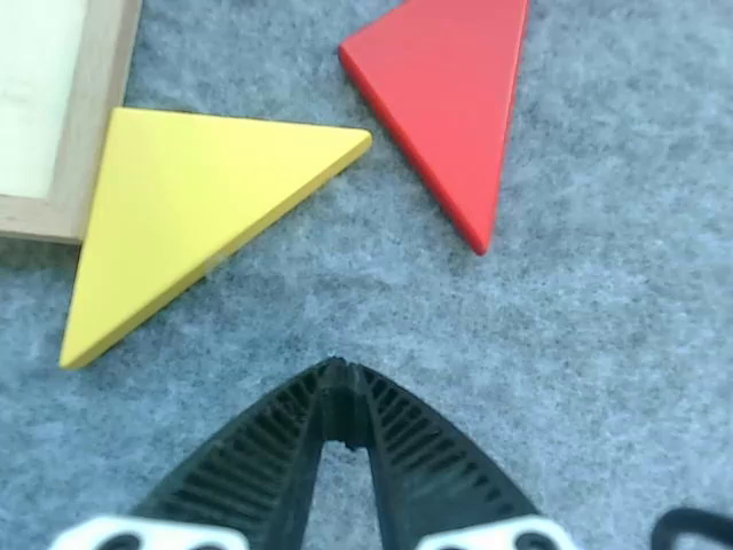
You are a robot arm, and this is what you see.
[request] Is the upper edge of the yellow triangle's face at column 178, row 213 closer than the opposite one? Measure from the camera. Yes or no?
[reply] No
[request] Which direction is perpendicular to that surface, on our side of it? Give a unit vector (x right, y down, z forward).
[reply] [-0.03, -0.16, -0.99]
